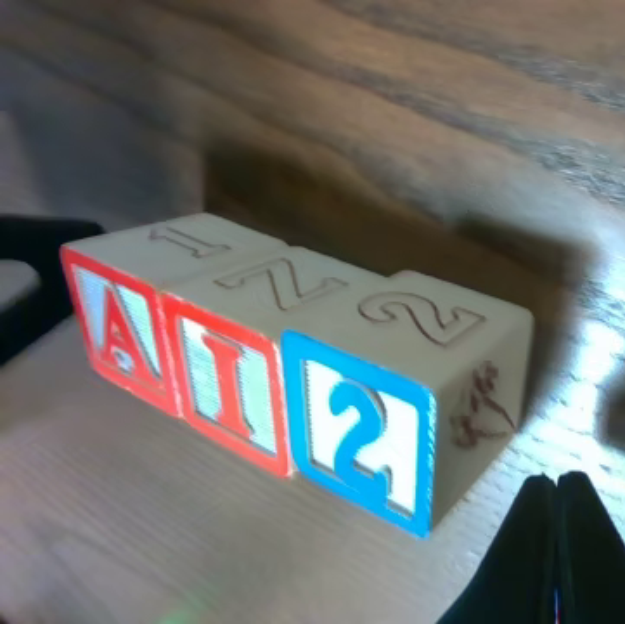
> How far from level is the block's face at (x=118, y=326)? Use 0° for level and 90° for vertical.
1°.
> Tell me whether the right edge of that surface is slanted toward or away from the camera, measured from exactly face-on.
Toward.
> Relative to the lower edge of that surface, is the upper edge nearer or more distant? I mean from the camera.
Nearer.
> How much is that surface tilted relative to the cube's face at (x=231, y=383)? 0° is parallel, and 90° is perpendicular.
1°.
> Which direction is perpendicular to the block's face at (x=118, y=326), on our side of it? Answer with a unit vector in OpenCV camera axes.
[-0.73, 0.33, -0.60]
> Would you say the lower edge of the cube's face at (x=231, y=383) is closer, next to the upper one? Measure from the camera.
No.
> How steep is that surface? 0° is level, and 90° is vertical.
0°.
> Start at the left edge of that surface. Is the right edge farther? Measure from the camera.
No.
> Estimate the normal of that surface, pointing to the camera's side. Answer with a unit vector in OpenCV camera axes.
[-0.72, 0.35, -0.60]
